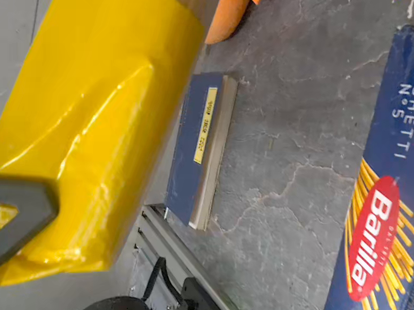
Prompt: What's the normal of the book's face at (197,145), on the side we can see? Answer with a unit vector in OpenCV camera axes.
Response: (-0.89, -0.21, -0.41)

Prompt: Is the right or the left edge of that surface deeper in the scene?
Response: the left edge

